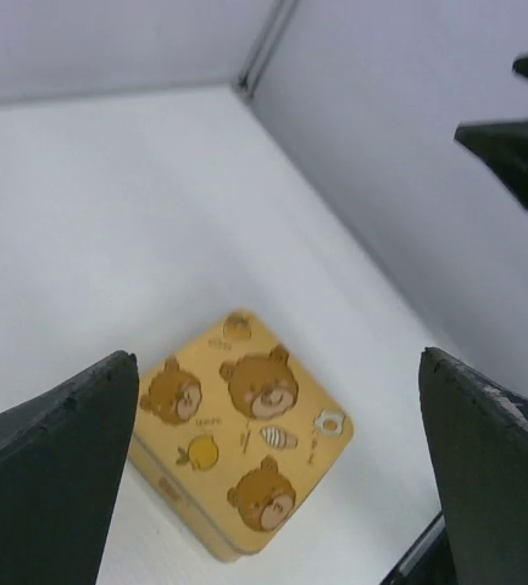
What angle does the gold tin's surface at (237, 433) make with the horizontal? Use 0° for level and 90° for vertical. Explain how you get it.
Normal (right, down, forward): [0.39, -0.54, -0.75]
Up: [0.41, -0.53, -0.74]
Result: 1 deg
